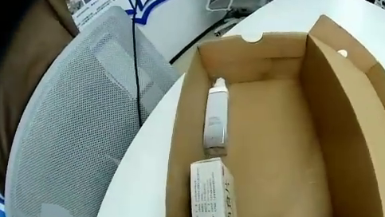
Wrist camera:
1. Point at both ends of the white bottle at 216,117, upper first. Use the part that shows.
220,78 and 214,156
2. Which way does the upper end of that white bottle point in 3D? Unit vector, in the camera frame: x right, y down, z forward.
x=0.13, y=-0.82, z=0.56
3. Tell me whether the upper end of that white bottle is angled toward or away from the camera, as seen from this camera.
away from the camera
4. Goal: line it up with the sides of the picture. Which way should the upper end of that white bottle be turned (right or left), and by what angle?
turn it 5° left
